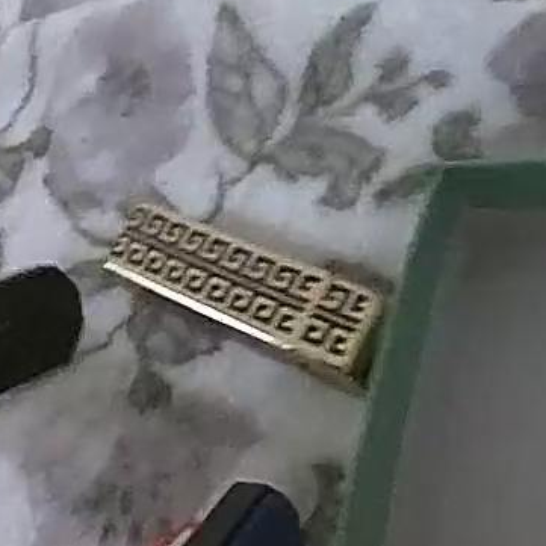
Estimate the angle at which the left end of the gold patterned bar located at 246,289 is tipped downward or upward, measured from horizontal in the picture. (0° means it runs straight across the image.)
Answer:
24° upward
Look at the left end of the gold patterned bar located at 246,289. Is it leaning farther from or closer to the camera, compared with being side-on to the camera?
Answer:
Farther from the camera
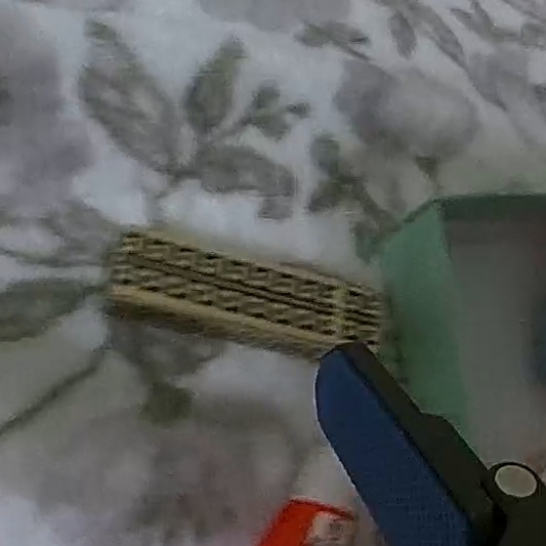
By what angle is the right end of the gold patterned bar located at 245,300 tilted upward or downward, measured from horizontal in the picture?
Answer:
14° downward
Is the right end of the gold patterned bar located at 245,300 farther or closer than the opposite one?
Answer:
Farther
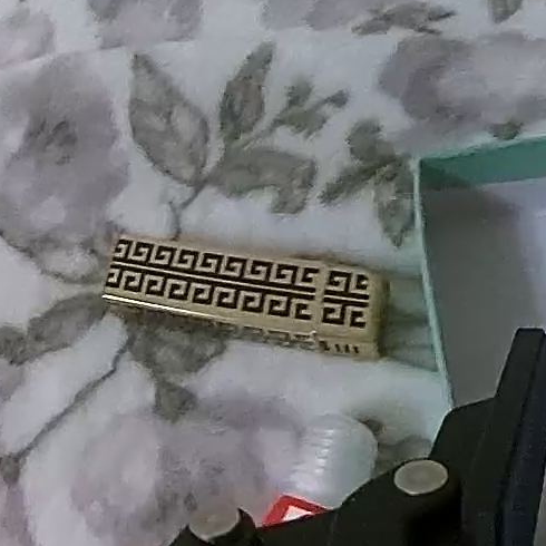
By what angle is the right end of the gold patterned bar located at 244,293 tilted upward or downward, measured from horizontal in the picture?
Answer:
12° downward
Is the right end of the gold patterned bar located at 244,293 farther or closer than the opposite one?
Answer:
Closer
